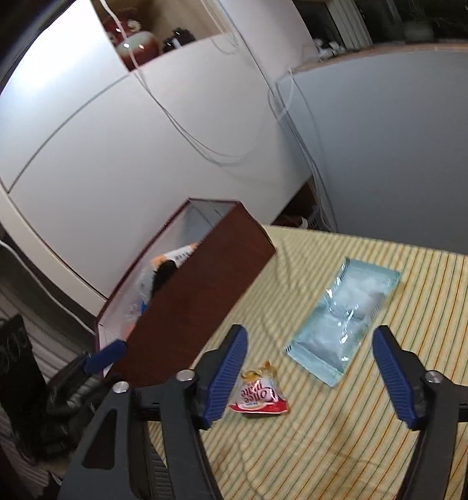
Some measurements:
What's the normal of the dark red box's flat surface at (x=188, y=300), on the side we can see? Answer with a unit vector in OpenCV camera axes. (0.52, 0.22, -0.82)
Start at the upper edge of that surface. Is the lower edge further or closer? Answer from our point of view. Further
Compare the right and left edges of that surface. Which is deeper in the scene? Right
